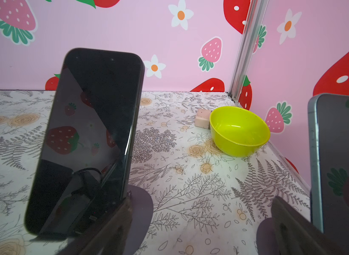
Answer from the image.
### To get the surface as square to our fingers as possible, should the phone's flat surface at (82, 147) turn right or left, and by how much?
Turn it 3° left.

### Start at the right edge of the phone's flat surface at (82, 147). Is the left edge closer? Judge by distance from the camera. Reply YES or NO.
NO

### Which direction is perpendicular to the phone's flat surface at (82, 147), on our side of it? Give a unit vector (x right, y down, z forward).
x=-0.13, y=-0.11, z=-0.98

